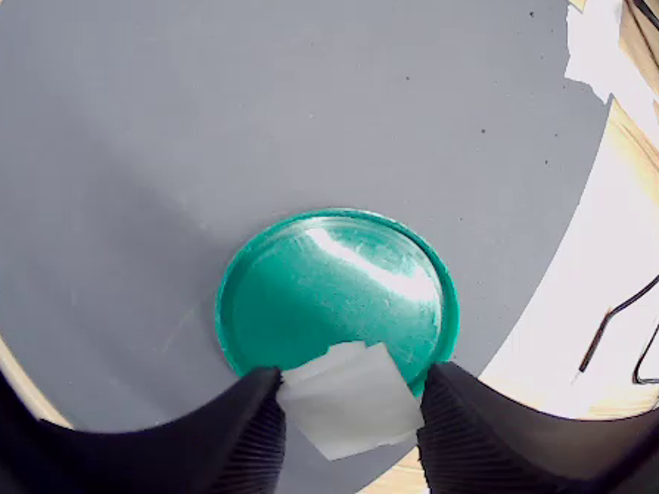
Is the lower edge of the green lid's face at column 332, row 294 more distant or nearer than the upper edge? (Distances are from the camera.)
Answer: More distant
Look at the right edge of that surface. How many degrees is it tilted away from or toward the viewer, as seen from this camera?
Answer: Away by 2 degrees
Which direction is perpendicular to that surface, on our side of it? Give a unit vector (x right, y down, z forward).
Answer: x=0.02, y=0.09, z=-1.00
